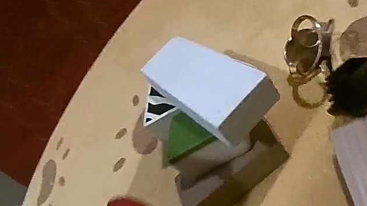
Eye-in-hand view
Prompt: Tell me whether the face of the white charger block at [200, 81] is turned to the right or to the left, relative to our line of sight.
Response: left

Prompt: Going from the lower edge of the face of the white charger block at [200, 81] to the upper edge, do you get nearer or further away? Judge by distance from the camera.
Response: further away

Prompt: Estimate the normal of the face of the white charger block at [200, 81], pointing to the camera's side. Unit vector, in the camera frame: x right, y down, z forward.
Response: (-0.64, -0.54, -0.55)

